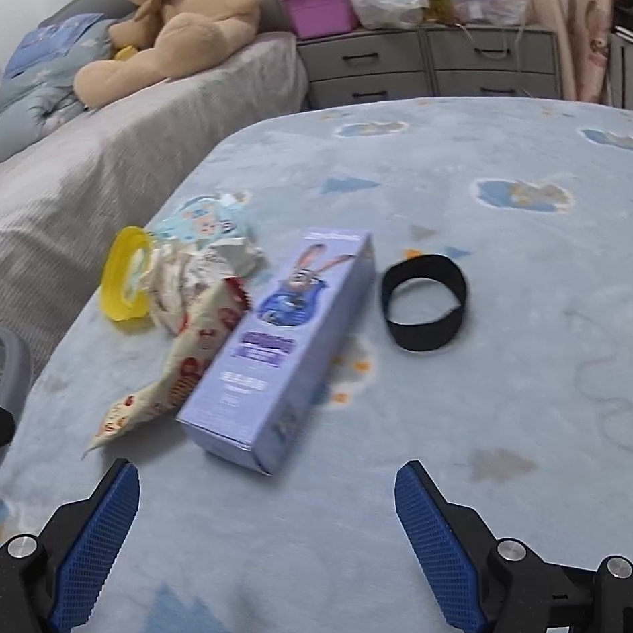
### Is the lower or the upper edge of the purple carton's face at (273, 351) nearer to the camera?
Lower.

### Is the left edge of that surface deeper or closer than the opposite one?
Deeper.

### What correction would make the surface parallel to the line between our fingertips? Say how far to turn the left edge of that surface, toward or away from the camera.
Turn it 17° toward the camera.

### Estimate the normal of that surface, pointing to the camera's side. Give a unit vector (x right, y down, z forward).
(-0.21, -0.69, -0.69)

